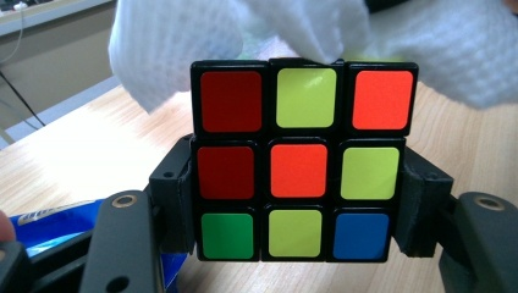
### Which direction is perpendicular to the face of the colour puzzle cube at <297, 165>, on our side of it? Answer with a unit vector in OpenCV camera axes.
[-0.03, 0.22, -0.98]

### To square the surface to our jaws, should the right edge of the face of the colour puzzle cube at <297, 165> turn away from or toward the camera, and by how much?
Turn it away from the camera by 2 degrees.

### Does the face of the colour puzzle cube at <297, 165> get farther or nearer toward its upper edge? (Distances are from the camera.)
Nearer.

